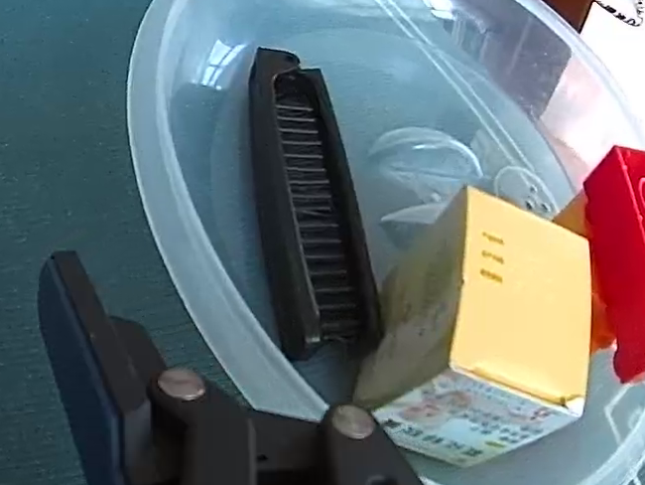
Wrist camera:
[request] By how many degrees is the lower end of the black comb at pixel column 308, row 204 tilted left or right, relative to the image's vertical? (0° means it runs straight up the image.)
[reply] 11 degrees right.
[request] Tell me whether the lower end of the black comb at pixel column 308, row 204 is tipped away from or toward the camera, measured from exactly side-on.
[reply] Toward the camera.
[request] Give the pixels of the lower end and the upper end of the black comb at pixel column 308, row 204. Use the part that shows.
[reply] column 330, row 365 and column 268, row 46
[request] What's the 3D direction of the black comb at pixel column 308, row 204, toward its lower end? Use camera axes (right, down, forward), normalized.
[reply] x=0.19, y=0.86, z=-0.47
